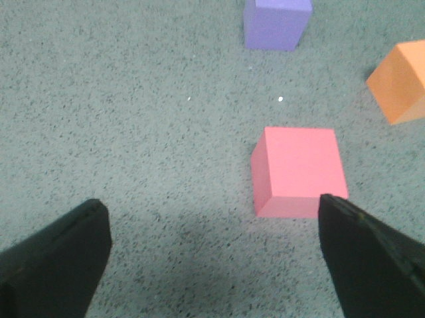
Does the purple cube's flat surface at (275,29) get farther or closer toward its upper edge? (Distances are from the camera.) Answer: Closer.
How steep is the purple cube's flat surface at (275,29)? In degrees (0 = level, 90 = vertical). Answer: 90°.
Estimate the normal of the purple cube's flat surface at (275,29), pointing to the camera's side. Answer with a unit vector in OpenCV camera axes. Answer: [0.00, 0.91, -0.42]
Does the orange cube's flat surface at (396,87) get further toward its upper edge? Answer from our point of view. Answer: No.
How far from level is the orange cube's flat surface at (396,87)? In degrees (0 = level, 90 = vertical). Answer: 89°.
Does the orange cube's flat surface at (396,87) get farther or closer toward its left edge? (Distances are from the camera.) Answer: Farther.
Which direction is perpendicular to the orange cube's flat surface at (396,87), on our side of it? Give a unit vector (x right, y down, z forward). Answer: [-0.96, 0.21, -0.18]
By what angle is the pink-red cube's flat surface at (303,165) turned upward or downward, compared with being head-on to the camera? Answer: Up by 24°.
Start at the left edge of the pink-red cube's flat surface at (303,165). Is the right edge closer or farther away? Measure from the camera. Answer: Farther away.
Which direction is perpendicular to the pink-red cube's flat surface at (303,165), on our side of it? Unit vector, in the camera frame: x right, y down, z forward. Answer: [0.09, -0.41, -0.91]
